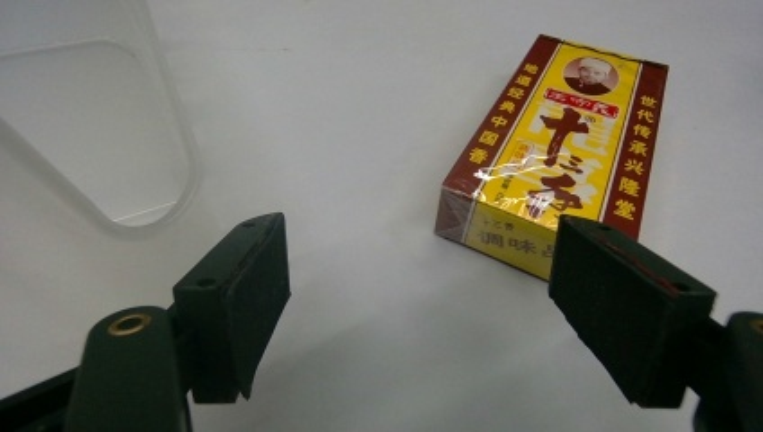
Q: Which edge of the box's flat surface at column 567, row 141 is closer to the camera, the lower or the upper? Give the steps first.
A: Normal (right, down, forward): [0.00, -0.63, -0.78]
Result: Lower
